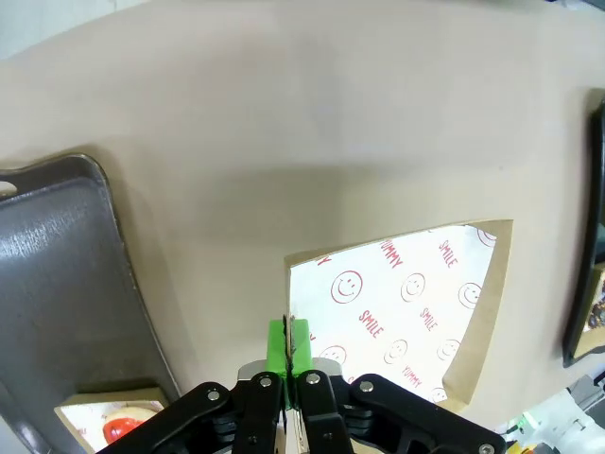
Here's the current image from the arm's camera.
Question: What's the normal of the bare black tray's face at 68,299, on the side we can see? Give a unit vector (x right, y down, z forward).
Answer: x=0.14, y=0.29, z=-0.95

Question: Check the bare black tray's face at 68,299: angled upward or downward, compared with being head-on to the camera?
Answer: Downward

